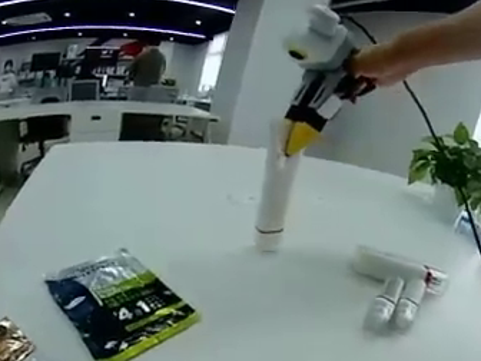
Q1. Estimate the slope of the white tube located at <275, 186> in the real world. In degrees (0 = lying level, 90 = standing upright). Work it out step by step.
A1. Ends: lower <267, 251>; upper <284, 121>
Axis, upper to lower (right, down, forward): x=-0.08, y=0.97, z=0.25
Up: x=0.19, y=-0.94, z=-0.27
Result: 83°

